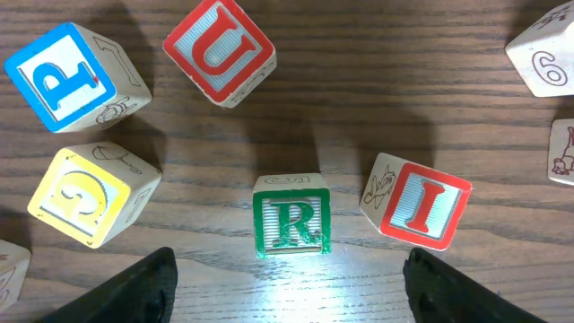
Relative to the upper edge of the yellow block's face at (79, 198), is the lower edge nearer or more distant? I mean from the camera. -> more distant
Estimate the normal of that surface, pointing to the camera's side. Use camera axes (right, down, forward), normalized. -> (0.02, 0.17, -0.99)
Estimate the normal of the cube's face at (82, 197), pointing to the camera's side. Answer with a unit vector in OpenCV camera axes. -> (0.02, 0.16, -0.99)
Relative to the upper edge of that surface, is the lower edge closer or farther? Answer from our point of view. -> farther
